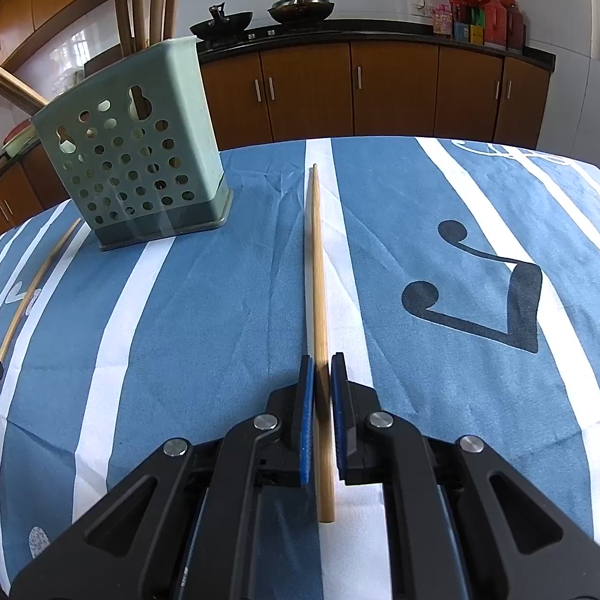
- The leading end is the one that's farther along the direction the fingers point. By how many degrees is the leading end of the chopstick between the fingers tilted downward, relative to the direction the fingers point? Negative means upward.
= -35
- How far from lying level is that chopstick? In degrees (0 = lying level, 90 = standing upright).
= 1°.
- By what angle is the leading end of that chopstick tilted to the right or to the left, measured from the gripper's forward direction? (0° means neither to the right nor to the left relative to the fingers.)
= To the left by 2°.
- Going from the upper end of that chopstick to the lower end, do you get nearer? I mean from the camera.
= Yep.
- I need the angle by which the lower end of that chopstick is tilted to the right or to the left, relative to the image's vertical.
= To the right by 2°.
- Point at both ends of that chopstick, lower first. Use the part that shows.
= (327,522) and (314,164)
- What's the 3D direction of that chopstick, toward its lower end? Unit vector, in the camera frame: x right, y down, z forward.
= [-0.02, 0.79, -0.62]
